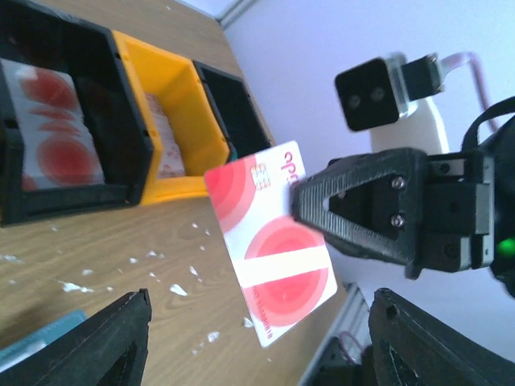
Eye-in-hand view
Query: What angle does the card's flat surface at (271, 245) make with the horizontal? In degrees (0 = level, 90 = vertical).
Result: 36 degrees
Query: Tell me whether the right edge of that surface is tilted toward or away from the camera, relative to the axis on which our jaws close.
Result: Away
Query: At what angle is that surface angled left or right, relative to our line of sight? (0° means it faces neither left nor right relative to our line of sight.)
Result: Right by 28 degrees
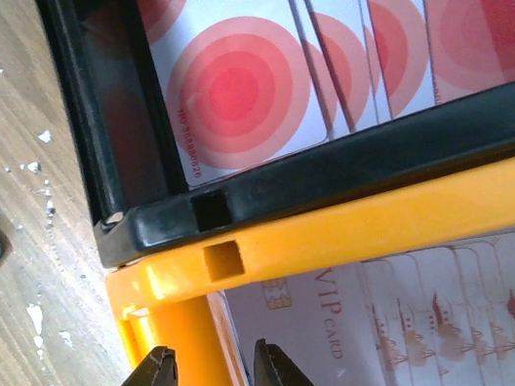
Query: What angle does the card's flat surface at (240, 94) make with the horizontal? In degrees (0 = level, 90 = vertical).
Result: 2 degrees
